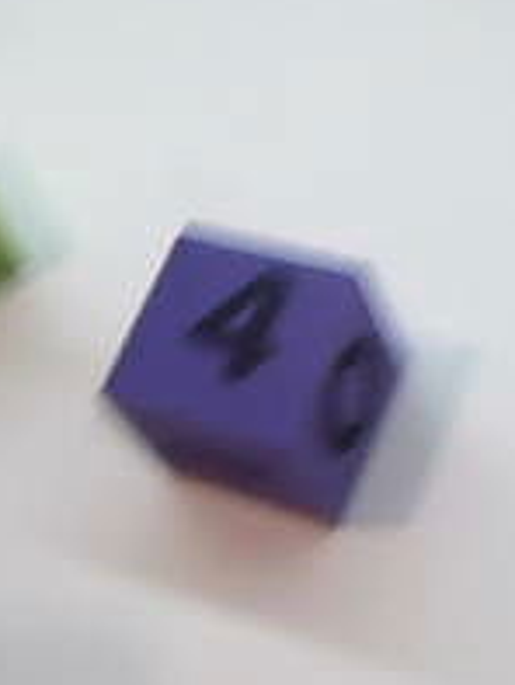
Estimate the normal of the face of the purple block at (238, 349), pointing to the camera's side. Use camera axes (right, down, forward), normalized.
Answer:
x=-0.29, y=-0.48, z=-0.83
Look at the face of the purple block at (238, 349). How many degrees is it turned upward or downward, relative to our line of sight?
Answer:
Up by 30°.
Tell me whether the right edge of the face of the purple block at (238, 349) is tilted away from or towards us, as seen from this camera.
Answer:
Towards.
